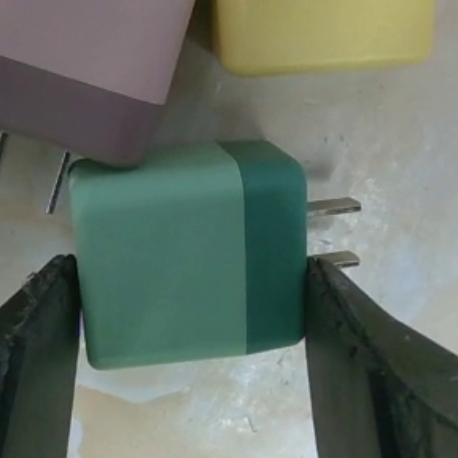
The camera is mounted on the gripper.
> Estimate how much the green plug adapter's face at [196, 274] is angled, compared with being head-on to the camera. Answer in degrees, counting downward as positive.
23
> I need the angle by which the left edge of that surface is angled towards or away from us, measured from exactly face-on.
towards us by 9 degrees
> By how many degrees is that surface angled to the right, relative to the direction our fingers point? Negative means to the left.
10
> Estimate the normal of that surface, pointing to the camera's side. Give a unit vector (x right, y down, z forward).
[0.19, 0.33, -0.93]
